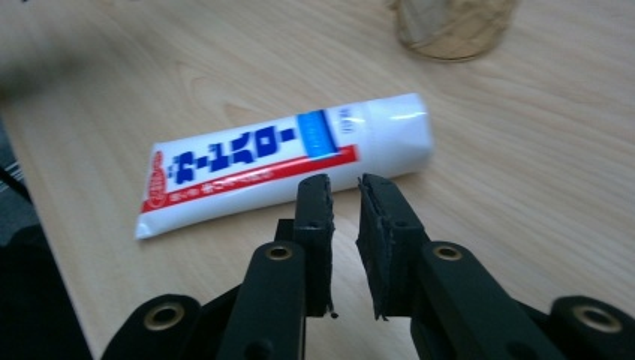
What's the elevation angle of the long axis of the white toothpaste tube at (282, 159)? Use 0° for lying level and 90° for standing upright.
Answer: 6 degrees.
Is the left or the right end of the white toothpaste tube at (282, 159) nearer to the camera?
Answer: Right.
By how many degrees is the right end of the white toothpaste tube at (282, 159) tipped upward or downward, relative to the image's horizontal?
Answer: 15 degrees up.
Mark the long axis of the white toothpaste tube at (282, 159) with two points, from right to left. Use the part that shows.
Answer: (428, 119) and (125, 202)
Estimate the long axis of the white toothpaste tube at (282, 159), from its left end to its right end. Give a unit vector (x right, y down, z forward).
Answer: x=0.96, y=-0.25, z=-0.13
